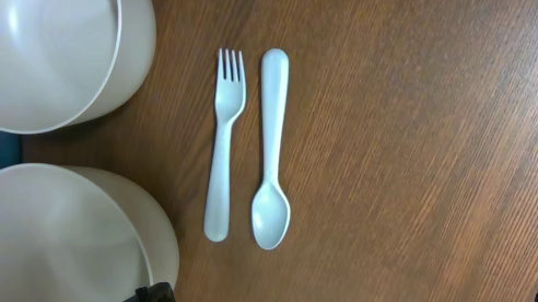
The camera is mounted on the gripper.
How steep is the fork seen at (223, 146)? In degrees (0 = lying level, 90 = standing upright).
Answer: 1°
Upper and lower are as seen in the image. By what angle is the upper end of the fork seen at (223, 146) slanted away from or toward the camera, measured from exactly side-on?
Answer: 8° toward
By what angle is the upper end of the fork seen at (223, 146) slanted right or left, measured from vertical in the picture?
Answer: 6° right
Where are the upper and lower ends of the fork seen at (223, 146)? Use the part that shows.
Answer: (233, 50) and (212, 241)
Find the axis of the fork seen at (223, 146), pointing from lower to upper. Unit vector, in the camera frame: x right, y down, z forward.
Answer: x=0.13, y=-0.98, z=-0.13
